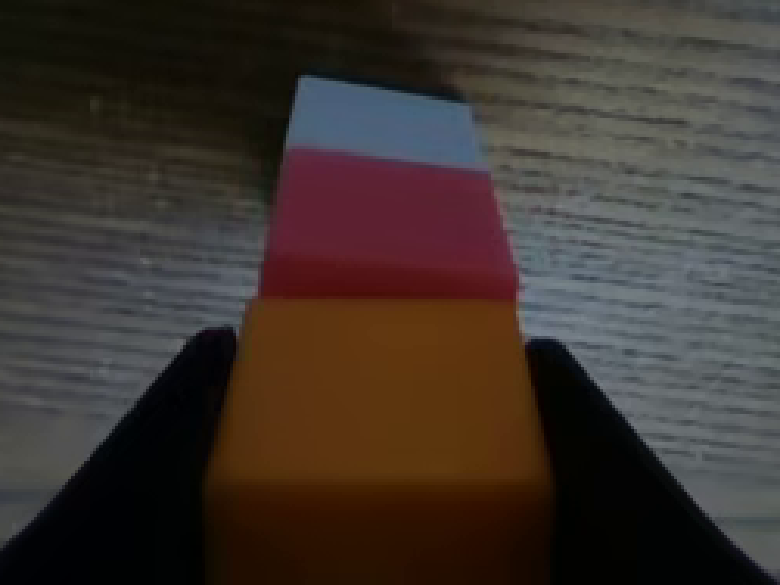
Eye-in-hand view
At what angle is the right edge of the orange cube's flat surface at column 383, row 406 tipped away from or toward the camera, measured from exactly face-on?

away by 5°

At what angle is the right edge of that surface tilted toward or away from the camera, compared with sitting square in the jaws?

away by 3°

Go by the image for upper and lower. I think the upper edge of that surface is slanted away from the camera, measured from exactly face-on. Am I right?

yes

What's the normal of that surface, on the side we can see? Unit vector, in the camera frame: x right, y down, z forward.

[0.06, -0.83, -0.55]

